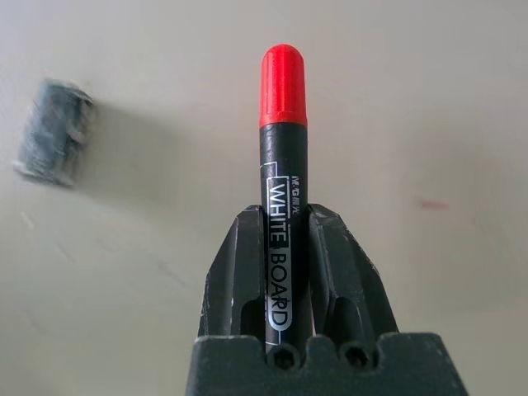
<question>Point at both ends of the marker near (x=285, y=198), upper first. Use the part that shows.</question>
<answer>(x=279, y=44) and (x=291, y=353)</answer>
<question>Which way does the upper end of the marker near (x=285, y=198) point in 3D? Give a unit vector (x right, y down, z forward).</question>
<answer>x=-0.03, y=-0.99, z=0.13</answer>
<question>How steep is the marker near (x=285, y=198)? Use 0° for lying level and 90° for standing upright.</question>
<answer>0°.</answer>
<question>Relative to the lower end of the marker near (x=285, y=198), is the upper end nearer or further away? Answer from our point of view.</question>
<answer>Further away.</answer>
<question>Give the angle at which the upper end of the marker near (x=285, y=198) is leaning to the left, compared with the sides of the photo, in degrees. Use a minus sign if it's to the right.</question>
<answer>2</answer>
